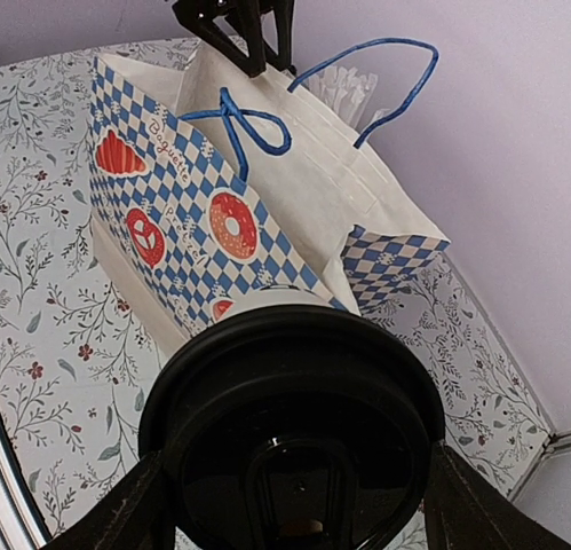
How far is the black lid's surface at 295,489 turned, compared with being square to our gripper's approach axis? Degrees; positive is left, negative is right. -7
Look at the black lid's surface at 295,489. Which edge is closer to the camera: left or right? The left edge
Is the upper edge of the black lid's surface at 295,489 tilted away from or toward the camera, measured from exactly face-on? Toward the camera
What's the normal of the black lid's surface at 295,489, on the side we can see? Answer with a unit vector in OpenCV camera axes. x=0.10, y=0.17, z=-0.98
